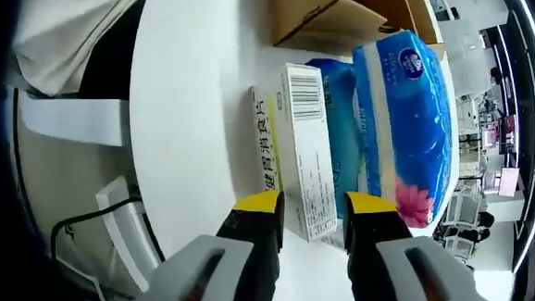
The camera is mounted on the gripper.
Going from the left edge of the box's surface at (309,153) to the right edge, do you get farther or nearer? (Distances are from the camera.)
farther

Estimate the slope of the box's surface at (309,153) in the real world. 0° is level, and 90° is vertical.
4°

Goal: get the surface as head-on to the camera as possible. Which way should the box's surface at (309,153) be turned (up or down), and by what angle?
turn it 4° up

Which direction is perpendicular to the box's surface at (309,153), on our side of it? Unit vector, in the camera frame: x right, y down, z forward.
(0.38, 0.06, -0.92)

